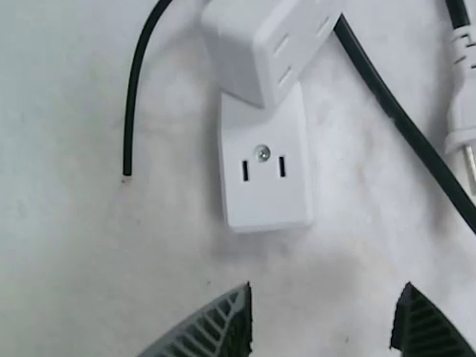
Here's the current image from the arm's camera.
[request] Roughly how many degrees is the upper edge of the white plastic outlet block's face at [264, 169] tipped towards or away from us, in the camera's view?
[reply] 6 deg away
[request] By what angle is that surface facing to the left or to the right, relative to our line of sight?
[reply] 14 deg left
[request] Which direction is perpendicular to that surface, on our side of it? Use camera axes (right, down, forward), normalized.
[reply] [-0.30, -0.07, -0.95]
